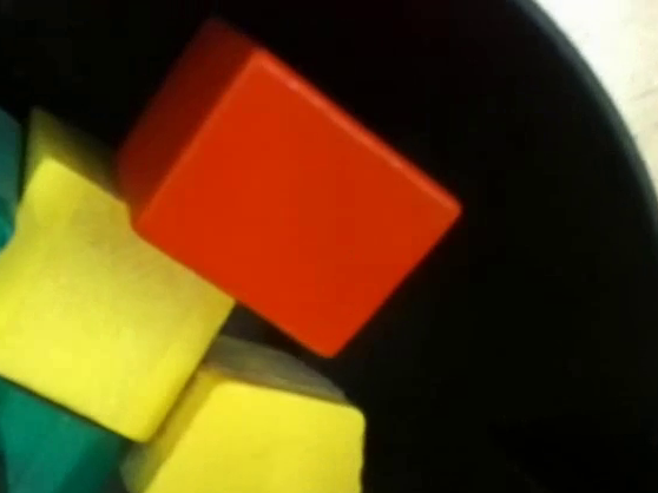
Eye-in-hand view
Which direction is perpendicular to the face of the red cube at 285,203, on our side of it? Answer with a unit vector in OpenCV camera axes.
x=0.26, y=0.31, z=-0.91
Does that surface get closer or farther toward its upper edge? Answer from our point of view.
closer
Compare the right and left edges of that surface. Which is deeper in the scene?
the right edge
